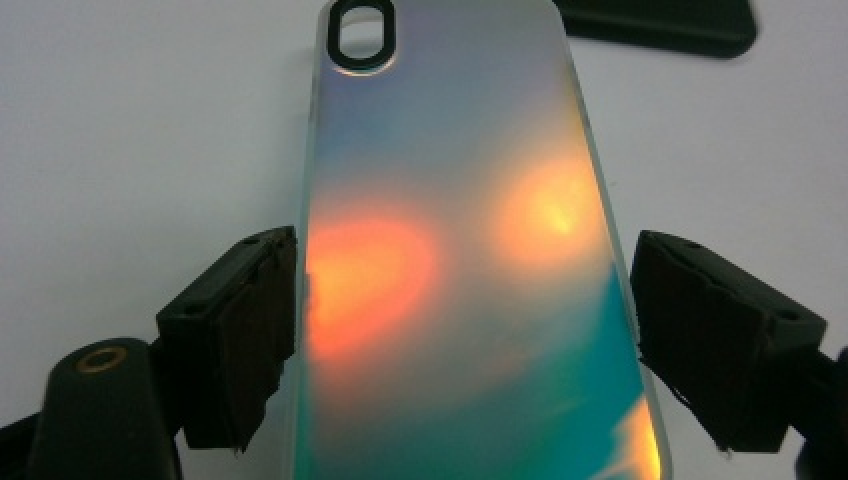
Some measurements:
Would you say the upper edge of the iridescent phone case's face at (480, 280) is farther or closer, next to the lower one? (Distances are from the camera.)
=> Farther
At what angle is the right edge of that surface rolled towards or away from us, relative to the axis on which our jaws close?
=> 4 degrees away
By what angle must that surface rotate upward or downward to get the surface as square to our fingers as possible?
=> Turn it 41 degrees down
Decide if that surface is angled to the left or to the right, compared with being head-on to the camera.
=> Right
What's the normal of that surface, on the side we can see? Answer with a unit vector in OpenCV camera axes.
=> [0.08, -0.40, -0.91]
